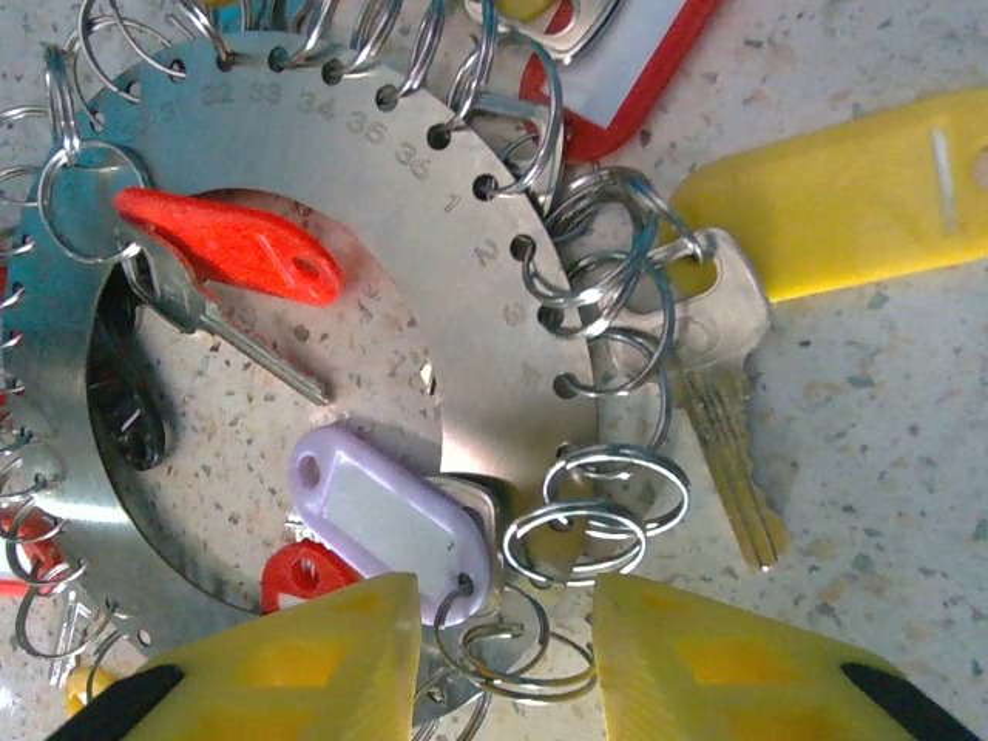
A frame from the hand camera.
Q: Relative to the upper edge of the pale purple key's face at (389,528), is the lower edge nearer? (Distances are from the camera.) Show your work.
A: Normal (right, down, forward): (-0.40, 0.07, -0.91)
Result: No.
